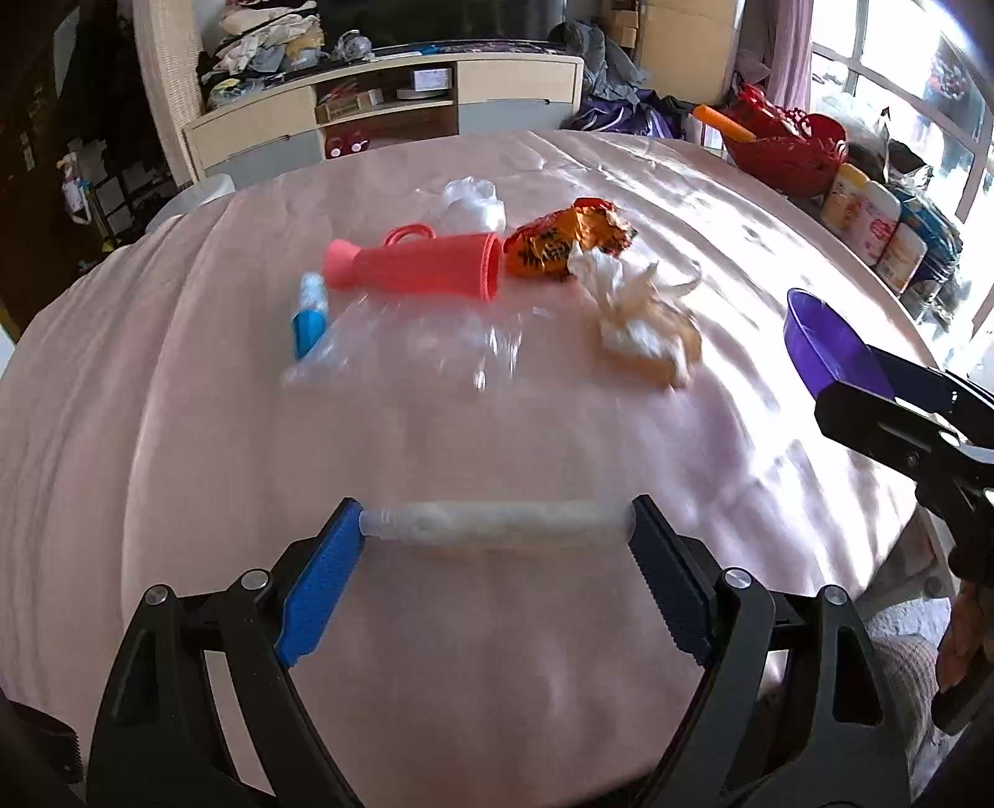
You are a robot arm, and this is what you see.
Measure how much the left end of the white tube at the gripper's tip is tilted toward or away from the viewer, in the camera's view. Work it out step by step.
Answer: Ends: left x=359, y=518; right x=634, y=521
Axis, right to left (right, down, forward): x=-1.00, y=-0.01, z=0.01
Result: Away by 1°
